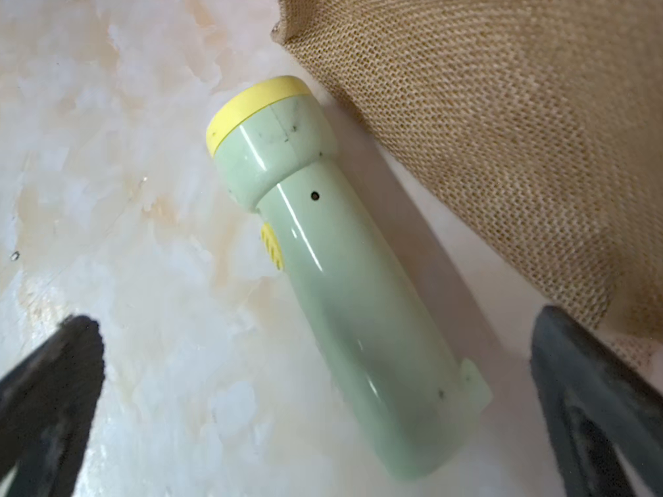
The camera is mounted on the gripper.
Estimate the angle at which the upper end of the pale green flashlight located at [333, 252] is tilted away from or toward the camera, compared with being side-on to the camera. away from the camera by 2°
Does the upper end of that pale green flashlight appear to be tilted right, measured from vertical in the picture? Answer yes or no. no
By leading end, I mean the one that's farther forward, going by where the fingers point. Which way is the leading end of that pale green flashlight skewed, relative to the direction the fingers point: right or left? left
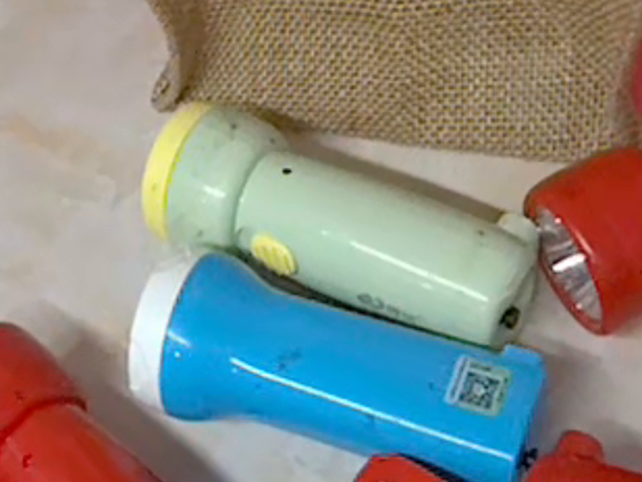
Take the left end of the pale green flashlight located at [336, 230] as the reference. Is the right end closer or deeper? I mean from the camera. closer
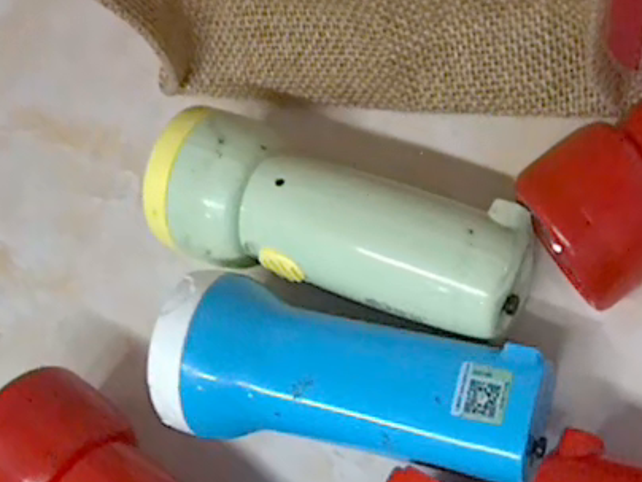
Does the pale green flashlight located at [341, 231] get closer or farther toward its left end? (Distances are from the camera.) farther
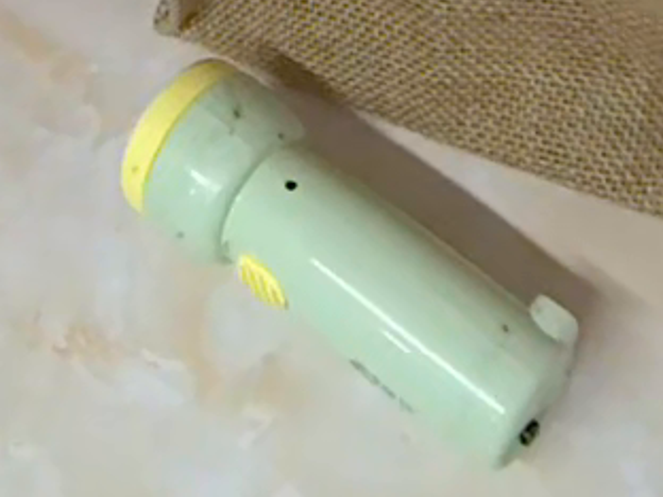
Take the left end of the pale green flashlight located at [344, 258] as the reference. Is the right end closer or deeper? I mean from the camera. closer
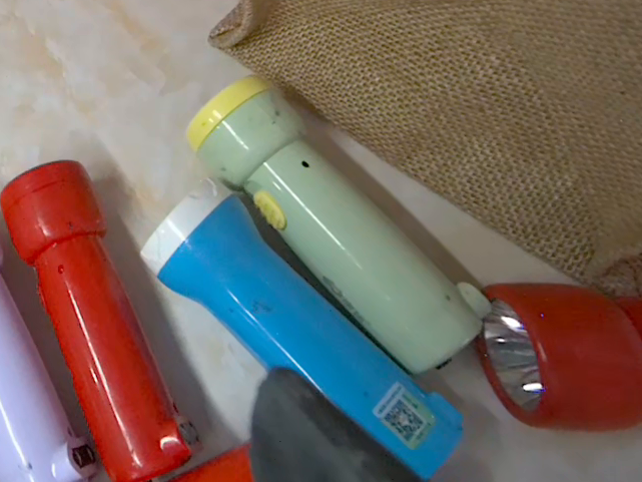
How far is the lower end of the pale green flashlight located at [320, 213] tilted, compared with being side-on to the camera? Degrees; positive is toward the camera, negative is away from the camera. 2
